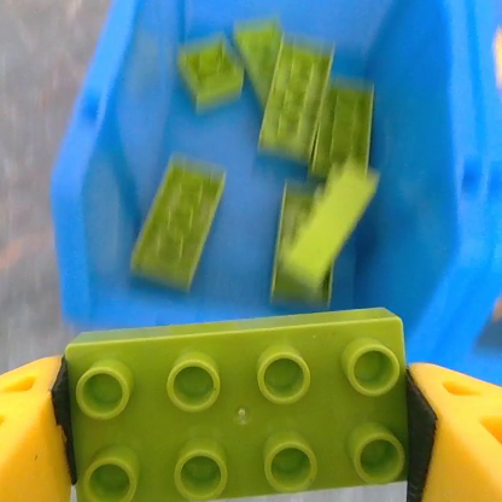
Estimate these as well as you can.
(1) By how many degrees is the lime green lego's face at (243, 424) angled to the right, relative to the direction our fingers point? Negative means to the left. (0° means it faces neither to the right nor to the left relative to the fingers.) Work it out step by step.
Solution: Normal (right, down, forward): (0.07, 0.04, -1.00)
Fingers: (-0.02, -0.50, 0.86)
Result: 4
